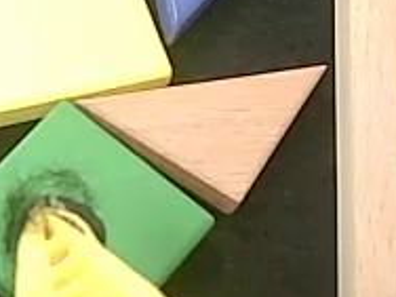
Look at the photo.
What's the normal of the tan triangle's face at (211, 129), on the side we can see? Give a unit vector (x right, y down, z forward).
[0.31, -0.39, -0.87]

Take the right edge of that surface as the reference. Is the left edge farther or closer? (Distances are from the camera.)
closer

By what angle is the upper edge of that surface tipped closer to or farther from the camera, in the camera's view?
farther by 26°

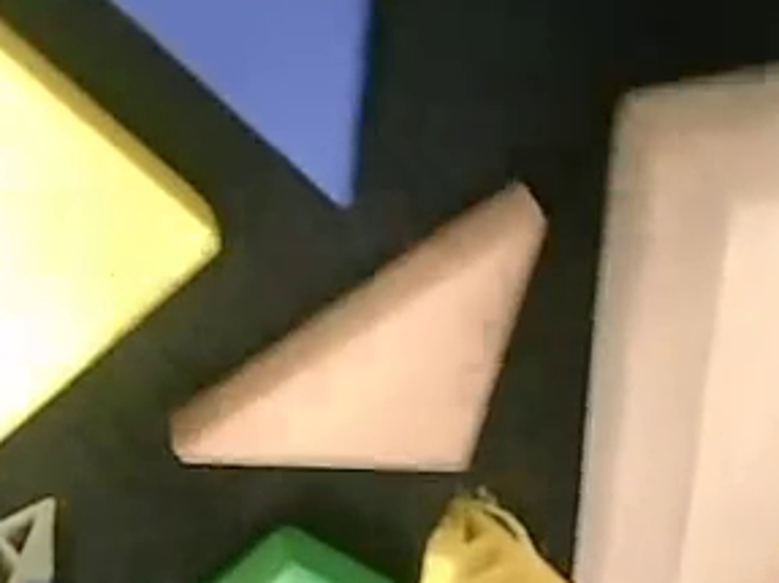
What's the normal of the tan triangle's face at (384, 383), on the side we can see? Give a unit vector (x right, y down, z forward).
[0.23, 0.58, -0.78]

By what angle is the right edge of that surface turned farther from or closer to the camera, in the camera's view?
farther by 17°

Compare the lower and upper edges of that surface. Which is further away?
lower

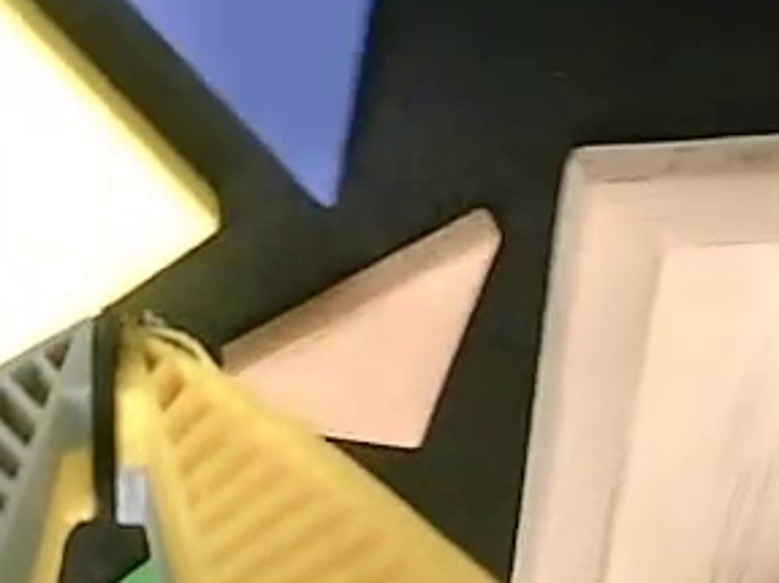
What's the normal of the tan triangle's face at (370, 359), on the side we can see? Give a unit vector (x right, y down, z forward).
[0.18, 0.61, -0.78]

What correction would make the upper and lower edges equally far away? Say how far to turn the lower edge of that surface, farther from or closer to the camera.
turn it closer to the camera by 41°

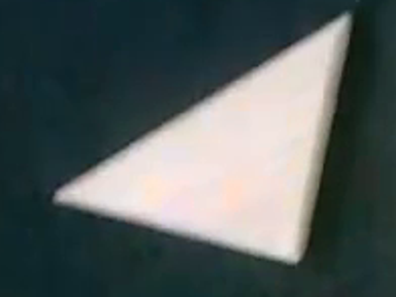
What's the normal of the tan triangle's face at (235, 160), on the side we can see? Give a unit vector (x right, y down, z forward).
[-0.23, 0.12, -0.97]

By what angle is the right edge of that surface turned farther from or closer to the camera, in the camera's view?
closer by 11°

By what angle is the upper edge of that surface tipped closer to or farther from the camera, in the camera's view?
closer by 7°

